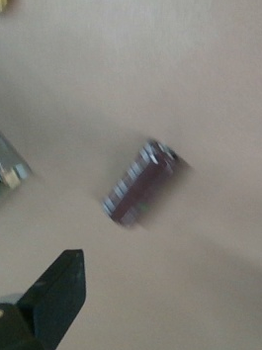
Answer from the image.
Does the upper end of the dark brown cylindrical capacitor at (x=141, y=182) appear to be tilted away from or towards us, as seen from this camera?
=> towards
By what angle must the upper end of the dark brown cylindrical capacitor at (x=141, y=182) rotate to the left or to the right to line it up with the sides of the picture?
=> turn it 35° left
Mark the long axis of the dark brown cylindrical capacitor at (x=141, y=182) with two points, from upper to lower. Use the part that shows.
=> (x=166, y=146) and (x=114, y=221)
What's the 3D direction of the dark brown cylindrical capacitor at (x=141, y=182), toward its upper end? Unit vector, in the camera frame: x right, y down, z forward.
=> (0.54, -0.80, -0.26)
